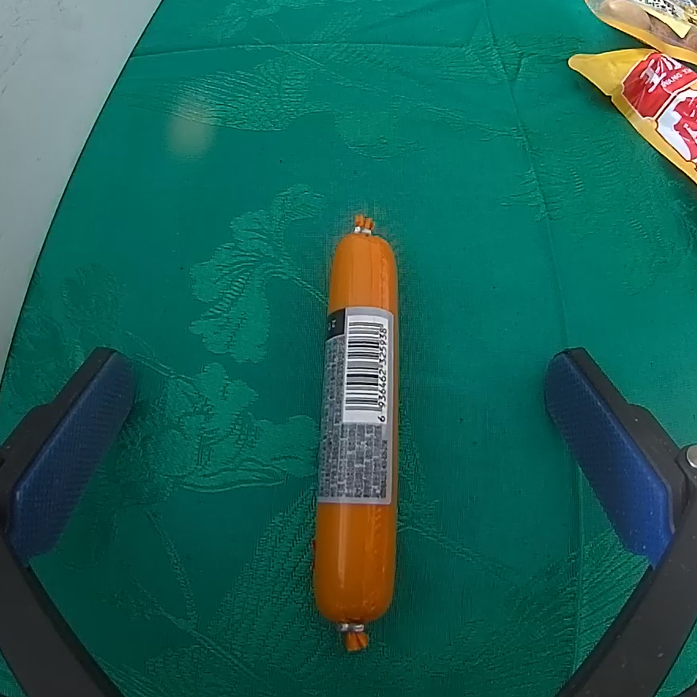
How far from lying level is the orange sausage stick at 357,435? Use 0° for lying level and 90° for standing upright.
2 deg
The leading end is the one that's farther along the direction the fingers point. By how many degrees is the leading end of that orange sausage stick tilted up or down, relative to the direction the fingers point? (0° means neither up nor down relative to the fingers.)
Up by 41 deg
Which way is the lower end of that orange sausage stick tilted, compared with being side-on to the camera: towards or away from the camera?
Towards the camera
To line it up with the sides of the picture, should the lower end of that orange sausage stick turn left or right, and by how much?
0 deg
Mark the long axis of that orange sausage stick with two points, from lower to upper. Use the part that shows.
354,650 and 357,215
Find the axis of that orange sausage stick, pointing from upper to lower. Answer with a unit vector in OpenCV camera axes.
(-0.01, 0.95, -0.31)
